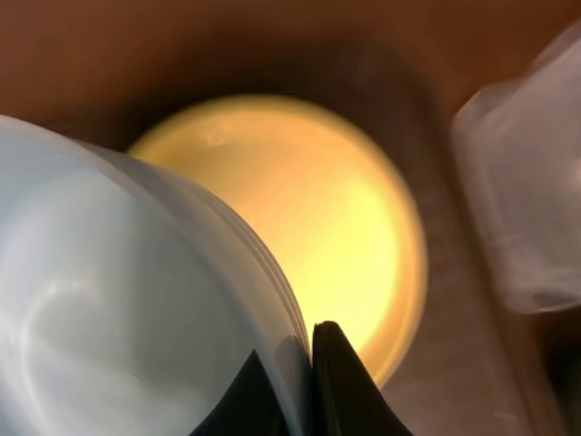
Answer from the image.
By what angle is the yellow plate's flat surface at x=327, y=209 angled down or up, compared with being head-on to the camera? up by 4 deg
